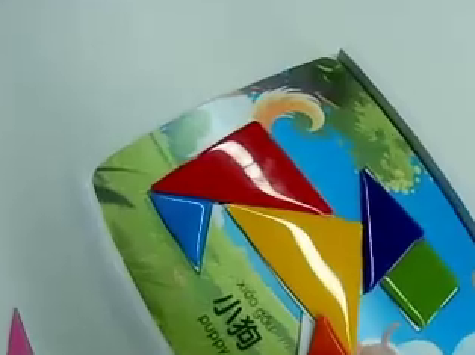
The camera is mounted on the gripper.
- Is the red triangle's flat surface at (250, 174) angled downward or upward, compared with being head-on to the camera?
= Up.
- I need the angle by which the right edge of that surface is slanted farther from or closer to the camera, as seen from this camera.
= 0°.
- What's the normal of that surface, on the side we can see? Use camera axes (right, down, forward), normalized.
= x=-0.05, y=-0.41, z=-0.91
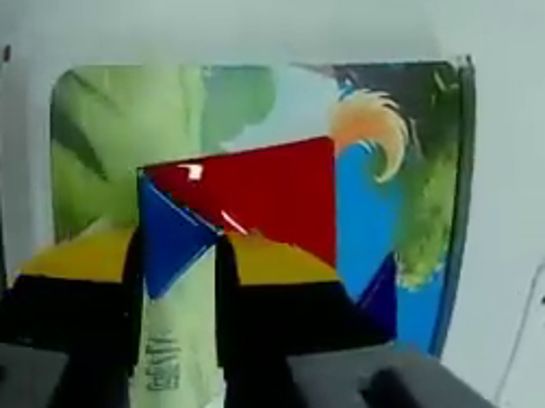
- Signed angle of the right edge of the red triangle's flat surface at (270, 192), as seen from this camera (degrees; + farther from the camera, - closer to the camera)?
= 26
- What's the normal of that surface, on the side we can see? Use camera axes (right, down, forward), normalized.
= x=0.42, y=0.26, z=-0.87
